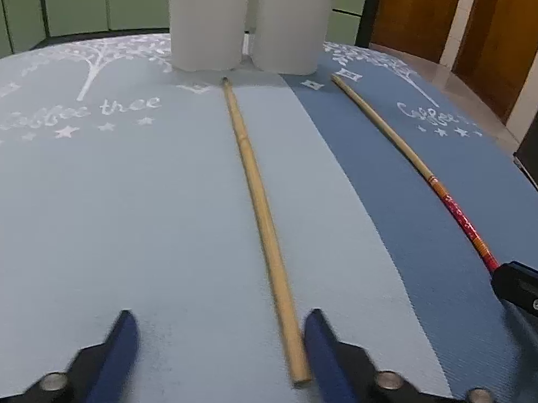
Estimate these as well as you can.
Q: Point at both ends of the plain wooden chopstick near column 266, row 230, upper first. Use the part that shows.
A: column 224, row 77 and column 301, row 384
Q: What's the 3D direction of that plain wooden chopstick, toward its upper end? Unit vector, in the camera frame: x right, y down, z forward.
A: [-0.20, -0.71, 0.68]
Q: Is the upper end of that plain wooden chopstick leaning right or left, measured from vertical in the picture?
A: left
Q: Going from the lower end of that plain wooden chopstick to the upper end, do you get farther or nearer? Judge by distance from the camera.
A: farther
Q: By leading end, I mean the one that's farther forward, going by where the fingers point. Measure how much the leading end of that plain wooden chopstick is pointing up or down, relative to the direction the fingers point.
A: up by 35 degrees
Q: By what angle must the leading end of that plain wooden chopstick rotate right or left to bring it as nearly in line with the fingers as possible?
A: turn it right by 7 degrees
